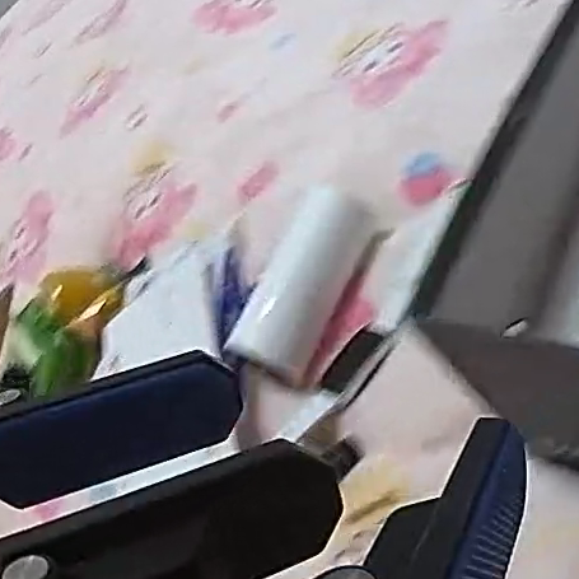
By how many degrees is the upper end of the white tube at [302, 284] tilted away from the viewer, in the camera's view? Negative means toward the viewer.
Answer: 17
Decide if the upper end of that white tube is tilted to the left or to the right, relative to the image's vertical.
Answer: right
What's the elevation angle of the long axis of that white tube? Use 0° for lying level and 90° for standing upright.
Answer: 1 deg
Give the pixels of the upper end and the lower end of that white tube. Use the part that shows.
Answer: [351, 194] and [256, 374]
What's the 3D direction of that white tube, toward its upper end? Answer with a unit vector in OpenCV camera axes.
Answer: x=0.47, y=-0.84, z=0.28
